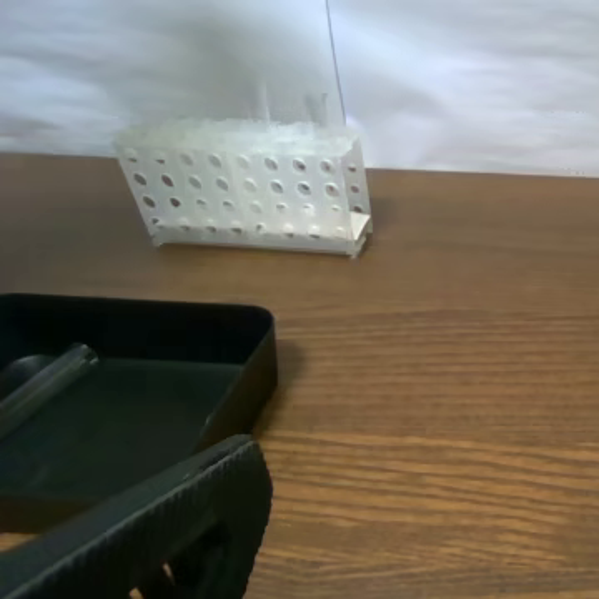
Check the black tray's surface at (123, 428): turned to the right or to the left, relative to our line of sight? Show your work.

Normal (right, down, forward): (-0.20, -0.81, -0.56)
Result: Left

